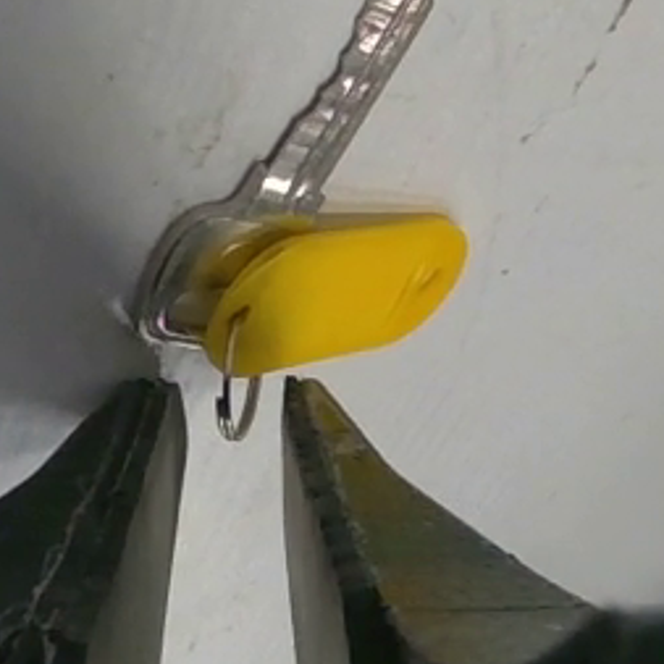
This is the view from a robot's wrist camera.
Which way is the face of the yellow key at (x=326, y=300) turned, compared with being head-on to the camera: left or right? right
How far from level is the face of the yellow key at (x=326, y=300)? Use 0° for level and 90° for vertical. 3 degrees
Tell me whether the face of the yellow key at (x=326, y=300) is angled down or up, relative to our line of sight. down
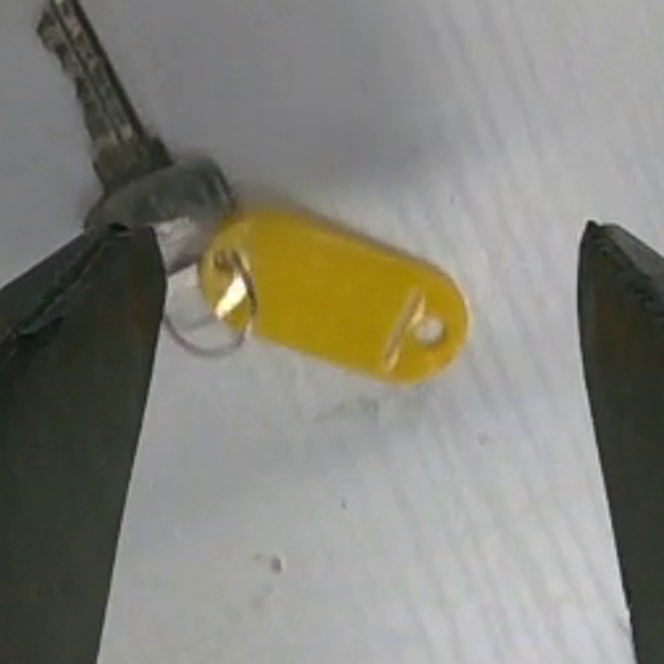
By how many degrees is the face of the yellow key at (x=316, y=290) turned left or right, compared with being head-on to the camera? 0 degrees
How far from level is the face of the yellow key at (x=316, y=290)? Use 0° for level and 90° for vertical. 3 degrees
